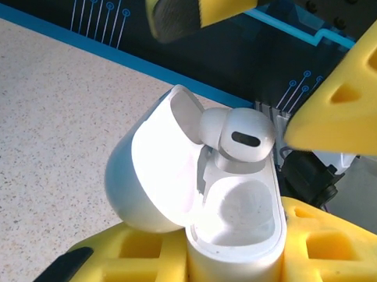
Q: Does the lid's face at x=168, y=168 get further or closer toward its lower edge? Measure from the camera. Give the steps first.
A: Normal (right, down, forward): [0.64, -0.42, -0.64]
Result: Closer
